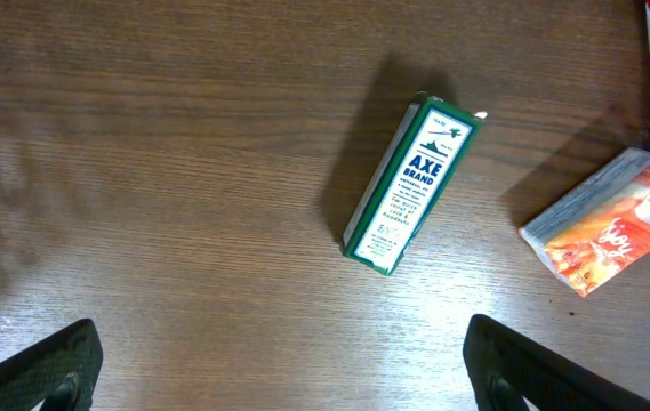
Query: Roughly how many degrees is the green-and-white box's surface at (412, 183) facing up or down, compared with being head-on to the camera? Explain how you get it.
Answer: Normal (right, down, forward): x=0.14, y=0.33, z=-0.94
Result: down by 17 degrees
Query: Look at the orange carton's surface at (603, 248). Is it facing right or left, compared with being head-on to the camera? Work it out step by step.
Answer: Normal (right, down, forward): x=0.16, y=0.39, z=-0.91
Result: right
